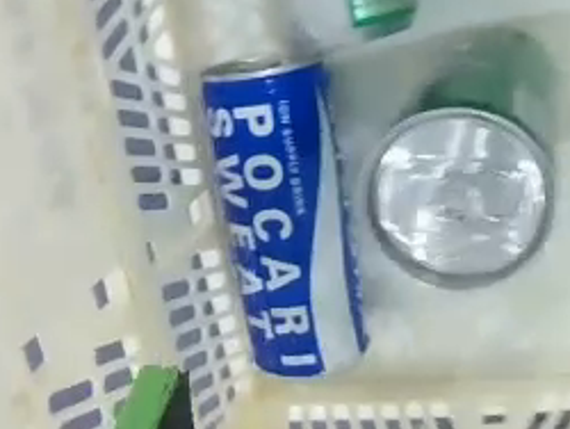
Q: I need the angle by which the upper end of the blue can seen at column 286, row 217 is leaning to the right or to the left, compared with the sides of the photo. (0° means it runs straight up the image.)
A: left by 10°
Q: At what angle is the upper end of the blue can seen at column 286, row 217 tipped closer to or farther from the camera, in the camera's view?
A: closer by 21°
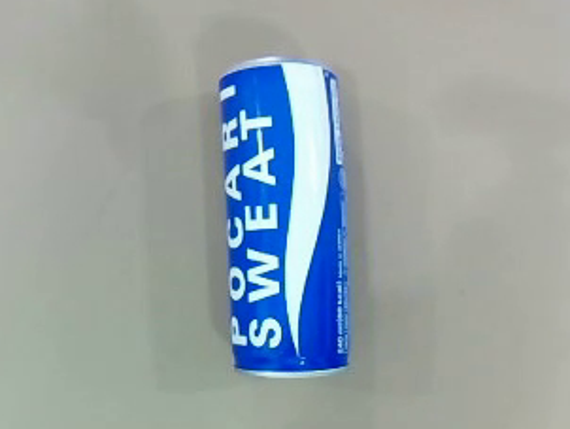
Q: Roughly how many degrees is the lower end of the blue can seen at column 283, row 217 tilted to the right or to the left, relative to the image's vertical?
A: right by 4°
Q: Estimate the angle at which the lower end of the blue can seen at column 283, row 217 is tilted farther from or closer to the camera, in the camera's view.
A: closer by 6°
